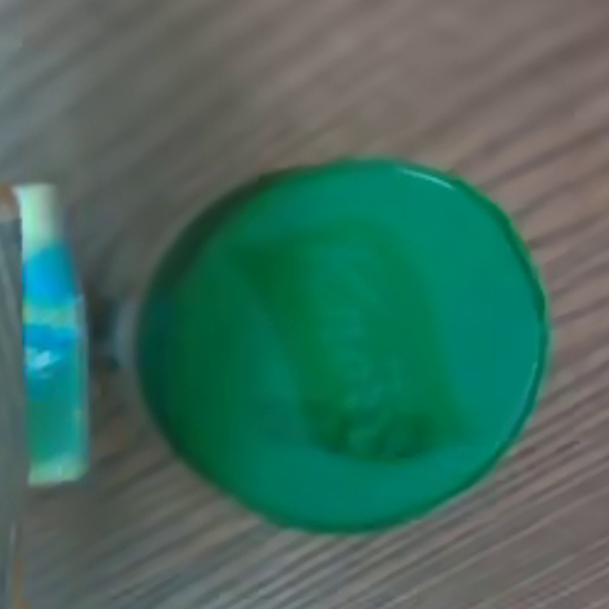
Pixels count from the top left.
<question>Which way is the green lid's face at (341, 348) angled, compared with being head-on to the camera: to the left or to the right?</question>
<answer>To the right</answer>
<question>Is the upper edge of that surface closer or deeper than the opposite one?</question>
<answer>Closer</answer>
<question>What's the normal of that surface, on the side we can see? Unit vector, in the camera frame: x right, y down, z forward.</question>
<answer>[0.33, 0.08, -0.94]</answer>
